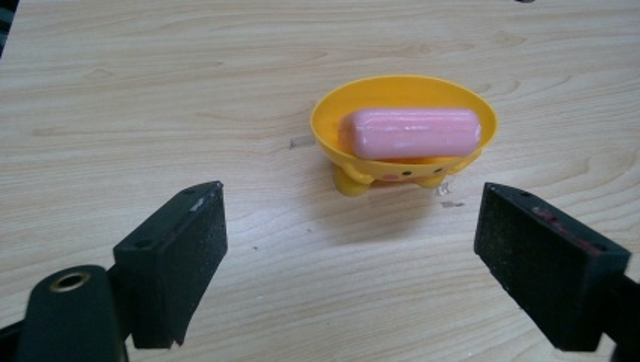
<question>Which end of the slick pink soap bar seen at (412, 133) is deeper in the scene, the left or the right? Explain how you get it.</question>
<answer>Ends: right (480, 129); left (349, 137)
Axis, left to right (right, down, forward): x=0.99, y=-0.08, z=0.13
Result: Right.</answer>
